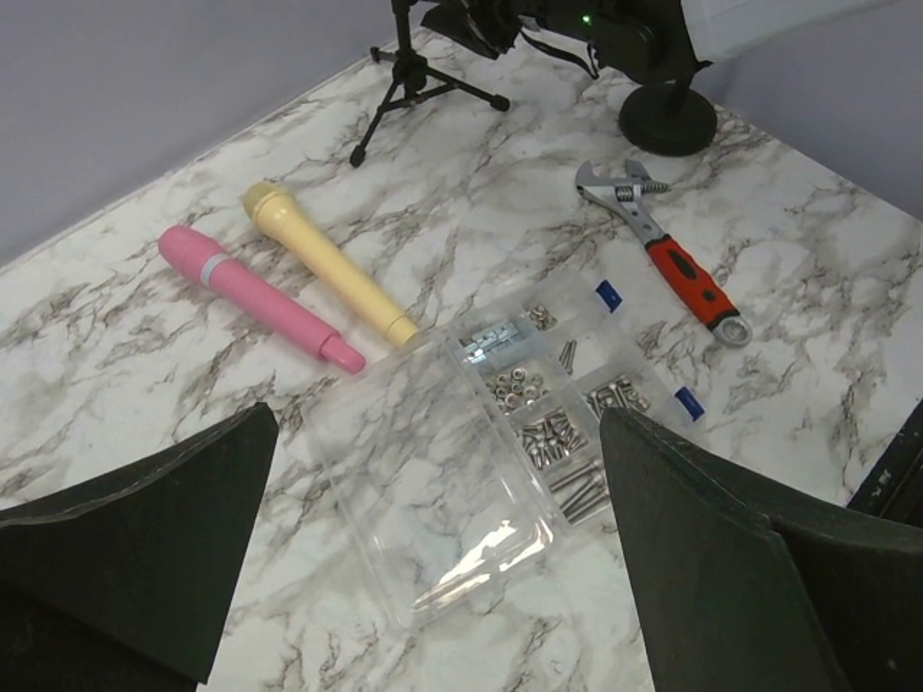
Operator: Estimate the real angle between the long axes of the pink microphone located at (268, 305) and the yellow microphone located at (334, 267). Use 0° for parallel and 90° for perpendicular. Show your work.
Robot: Ends: right (362, 368); left (163, 234)
Axis, left to right (right, down, forward): [0.83, 0.52, -0.21]
Other ends: right (410, 339); left (250, 187)
Other axis, left to right: [0.71, 0.65, -0.27]
Result: 11°
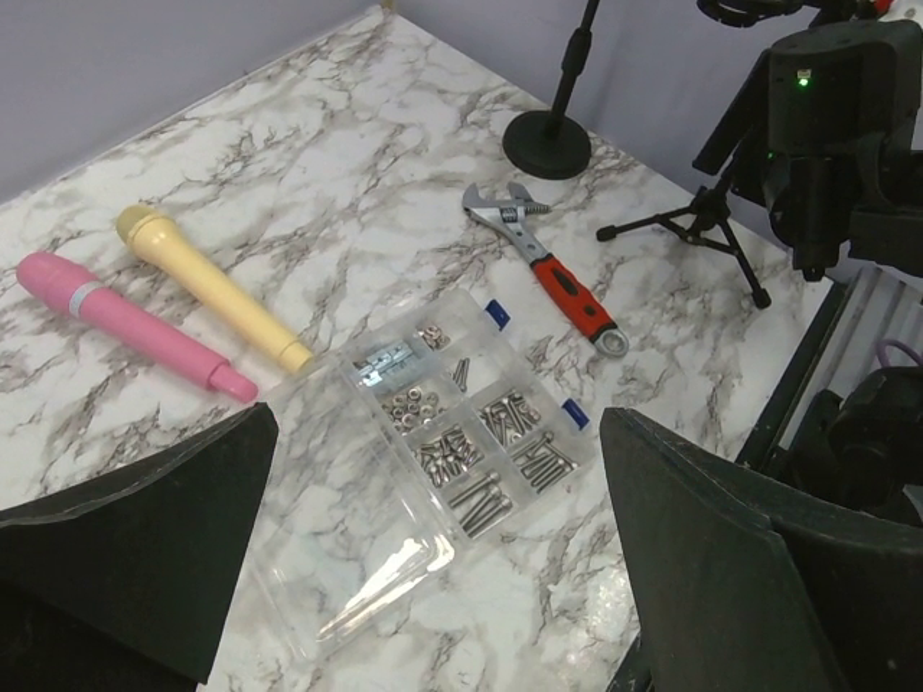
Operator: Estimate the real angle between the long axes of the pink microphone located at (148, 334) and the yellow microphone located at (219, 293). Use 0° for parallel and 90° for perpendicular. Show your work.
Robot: Ends: right (254, 397); left (22, 260)
Axis, left to right (right, down, forward): [0.87, 0.49, -0.07]
Other ends: right (304, 364); left (122, 211)
Other axis, left to right: [0.78, 0.62, -0.13]
Result: 10°
